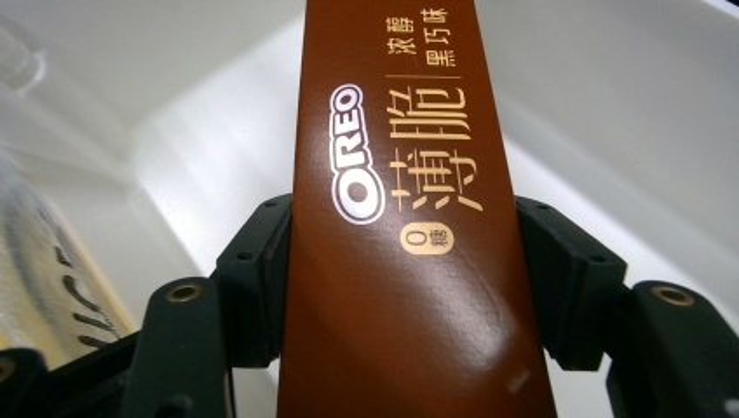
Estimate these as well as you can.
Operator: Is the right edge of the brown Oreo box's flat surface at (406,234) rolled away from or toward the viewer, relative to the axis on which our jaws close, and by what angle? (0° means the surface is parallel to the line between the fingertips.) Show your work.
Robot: Normal (right, down, forward): [0.01, -0.40, -0.92]
Line between the fingertips: [1.00, 0.01, 0.01]
Result: 0°.
